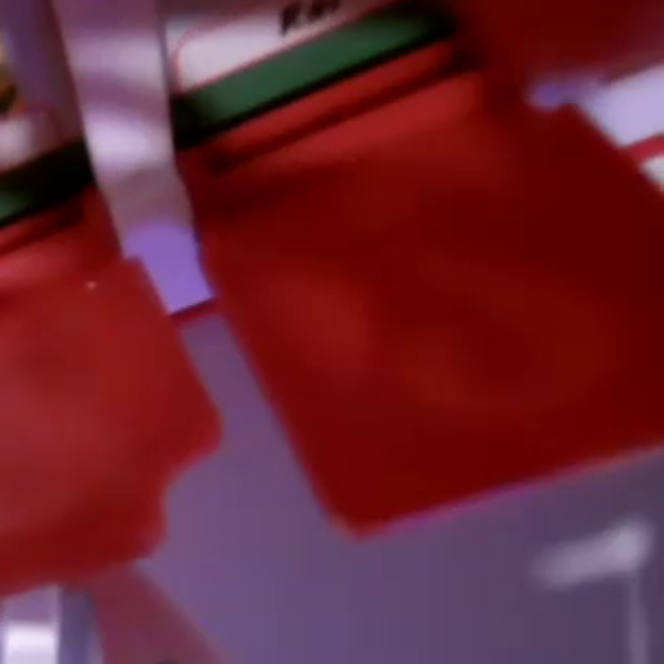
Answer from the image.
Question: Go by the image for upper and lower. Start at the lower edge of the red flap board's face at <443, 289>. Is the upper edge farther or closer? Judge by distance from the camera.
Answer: farther

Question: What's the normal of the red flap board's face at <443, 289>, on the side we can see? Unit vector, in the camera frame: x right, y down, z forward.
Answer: (0.04, -0.61, -0.79)

